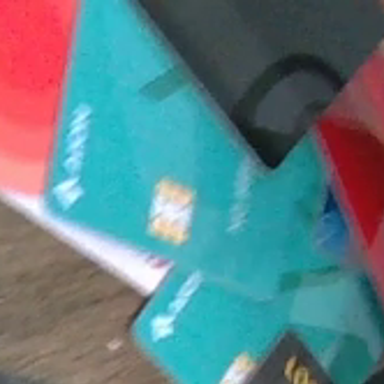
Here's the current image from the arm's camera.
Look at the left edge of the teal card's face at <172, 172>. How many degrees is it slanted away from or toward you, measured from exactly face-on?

32° toward

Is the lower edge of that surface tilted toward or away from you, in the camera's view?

Toward

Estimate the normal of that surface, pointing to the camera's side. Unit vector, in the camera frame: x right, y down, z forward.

(0.54, -0.23, -0.81)

